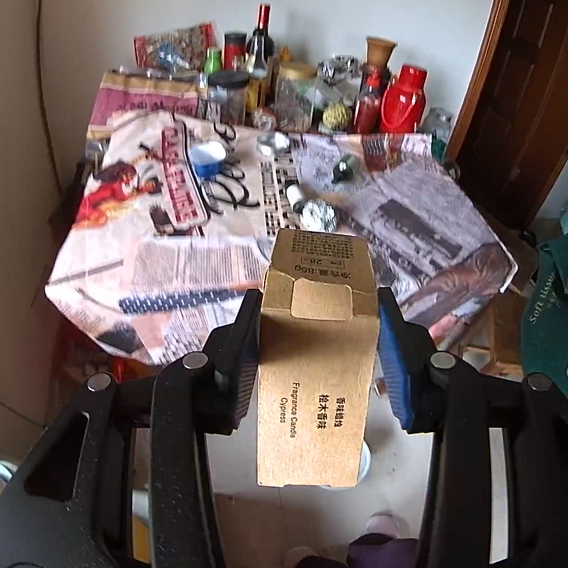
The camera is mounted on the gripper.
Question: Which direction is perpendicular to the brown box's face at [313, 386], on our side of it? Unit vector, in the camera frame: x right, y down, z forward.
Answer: x=-0.01, y=0.14, z=-0.99

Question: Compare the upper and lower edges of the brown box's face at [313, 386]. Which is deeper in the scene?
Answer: lower

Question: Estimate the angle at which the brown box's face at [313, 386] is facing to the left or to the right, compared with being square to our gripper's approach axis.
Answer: right by 5 degrees

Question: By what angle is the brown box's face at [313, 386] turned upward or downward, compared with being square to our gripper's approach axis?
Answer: up by 20 degrees

